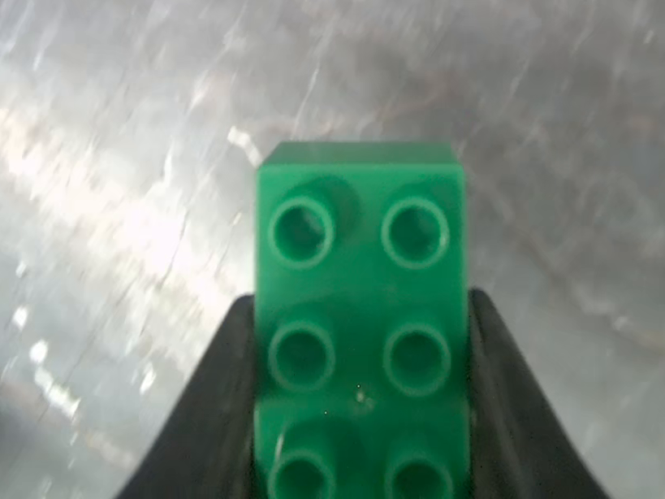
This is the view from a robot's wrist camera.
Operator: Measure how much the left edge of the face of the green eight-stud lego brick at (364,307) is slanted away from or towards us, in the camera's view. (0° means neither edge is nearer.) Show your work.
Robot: Normal (right, down, forward): x=-0.10, y=0.27, z=-0.96
Result: 3° away from us
